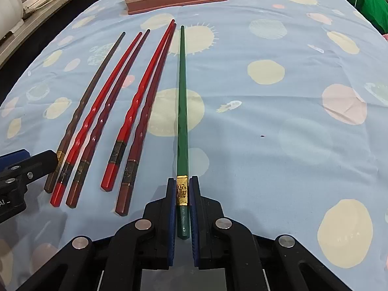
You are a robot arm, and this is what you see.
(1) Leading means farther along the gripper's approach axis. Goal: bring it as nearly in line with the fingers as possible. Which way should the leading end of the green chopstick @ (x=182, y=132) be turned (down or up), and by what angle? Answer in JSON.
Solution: {"turn": "down", "degrees": 40}
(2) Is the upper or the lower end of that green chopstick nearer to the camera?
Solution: lower
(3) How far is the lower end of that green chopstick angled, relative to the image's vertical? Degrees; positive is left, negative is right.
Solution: 0
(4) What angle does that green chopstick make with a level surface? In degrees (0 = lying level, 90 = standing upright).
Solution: 2°
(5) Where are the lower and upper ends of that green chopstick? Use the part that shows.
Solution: (x=182, y=239) and (x=182, y=25)
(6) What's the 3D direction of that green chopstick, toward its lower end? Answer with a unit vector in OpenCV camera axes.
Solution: (0.03, 0.85, -0.53)
